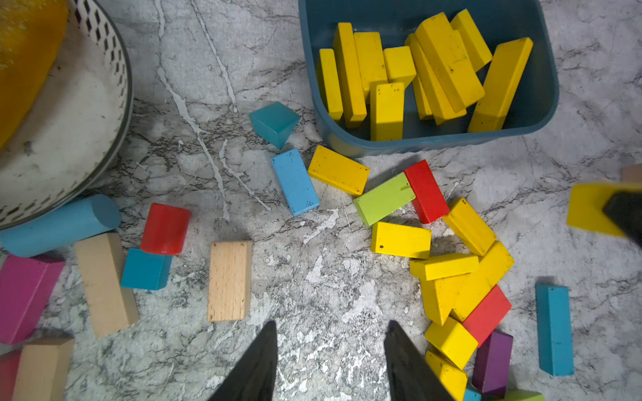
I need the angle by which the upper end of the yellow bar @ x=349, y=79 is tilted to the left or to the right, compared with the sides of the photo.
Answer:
9 degrees to the left
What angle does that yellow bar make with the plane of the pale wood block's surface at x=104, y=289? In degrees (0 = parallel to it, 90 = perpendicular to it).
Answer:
2 degrees
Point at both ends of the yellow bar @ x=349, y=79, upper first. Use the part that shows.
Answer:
x=341, y=22 and x=357, y=127
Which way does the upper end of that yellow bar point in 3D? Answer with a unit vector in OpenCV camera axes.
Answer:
x=-0.16, y=-0.99, z=0.04
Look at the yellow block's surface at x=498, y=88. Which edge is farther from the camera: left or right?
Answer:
The left edge
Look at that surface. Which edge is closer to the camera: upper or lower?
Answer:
The lower edge
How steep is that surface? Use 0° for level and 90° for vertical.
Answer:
68 degrees
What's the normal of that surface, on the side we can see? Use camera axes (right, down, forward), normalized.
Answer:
x=-0.86, y=-0.12, z=-0.49
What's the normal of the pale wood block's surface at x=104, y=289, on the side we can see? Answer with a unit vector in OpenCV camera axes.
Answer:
x=0.14, y=-0.10, z=-0.99
